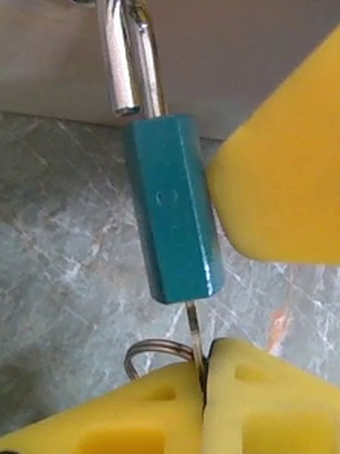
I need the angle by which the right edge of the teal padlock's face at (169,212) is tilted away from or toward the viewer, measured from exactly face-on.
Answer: toward the viewer by 6°
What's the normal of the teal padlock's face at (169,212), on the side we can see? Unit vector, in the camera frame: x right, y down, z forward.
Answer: [-0.10, 0.04, -0.99]
